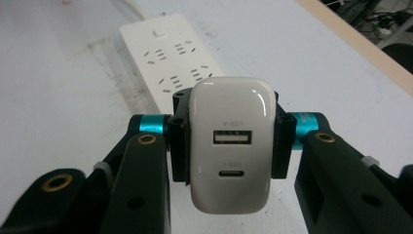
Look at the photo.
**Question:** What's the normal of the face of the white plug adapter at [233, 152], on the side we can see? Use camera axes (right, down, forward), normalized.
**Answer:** (-0.02, 0.15, -0.99)

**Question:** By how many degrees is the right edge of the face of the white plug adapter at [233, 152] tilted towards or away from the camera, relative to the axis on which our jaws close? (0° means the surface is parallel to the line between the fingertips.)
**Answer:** 1 degree towards

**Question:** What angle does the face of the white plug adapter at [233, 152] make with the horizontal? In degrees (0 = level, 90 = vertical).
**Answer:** 38 degrees

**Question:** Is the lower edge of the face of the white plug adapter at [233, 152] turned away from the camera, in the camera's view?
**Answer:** yes

